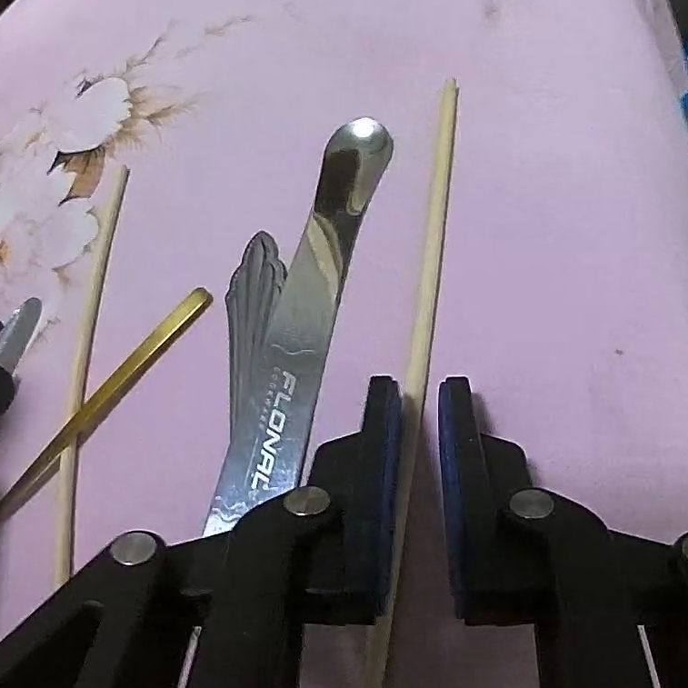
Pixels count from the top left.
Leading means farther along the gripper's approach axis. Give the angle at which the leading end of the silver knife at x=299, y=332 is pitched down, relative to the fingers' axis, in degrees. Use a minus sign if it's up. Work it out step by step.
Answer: Ends: upper x=369, y=118; lower x=239, y=547
Axis, lower to upper (right, down, forward): (0.23, -0.89, 0.39)
Fingers: (0.11, -0.41, 0.90)
Result: -41
